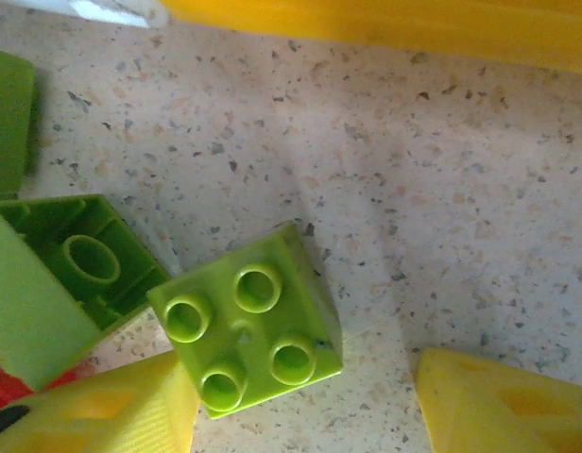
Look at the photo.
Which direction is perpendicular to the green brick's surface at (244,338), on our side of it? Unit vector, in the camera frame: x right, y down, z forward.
x=-0.07, y=0.09, z=-0.99
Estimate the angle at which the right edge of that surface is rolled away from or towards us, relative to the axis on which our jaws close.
1 degree towards us
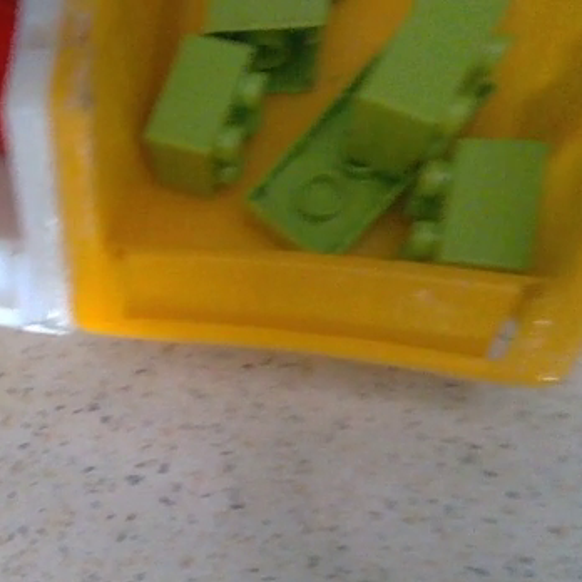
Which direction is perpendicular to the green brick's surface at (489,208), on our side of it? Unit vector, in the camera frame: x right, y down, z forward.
x=0.05, y=-0.25, z=-0.97
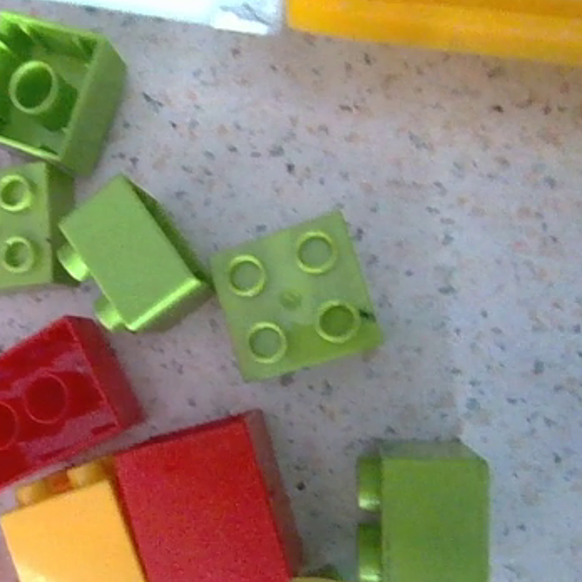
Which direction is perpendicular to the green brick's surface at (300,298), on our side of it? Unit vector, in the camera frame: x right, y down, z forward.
x=-0.06, y=-0.10, z=-0.99
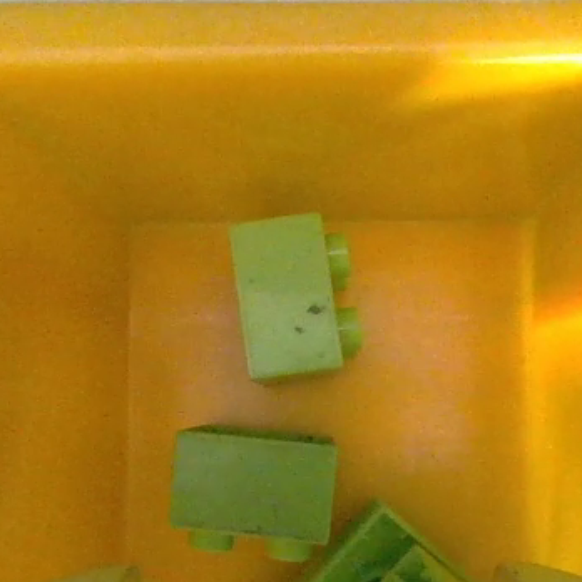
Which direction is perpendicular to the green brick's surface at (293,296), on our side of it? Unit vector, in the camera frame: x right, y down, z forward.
x=-0.06, y=-0.17, z=-0.98
